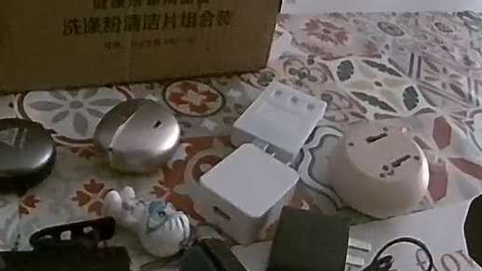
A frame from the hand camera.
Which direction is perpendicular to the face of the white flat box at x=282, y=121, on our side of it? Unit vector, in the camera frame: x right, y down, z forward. x=0.20, y=-0.78, z=-0.59
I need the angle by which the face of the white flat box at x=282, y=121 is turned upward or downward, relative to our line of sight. upward by 55°
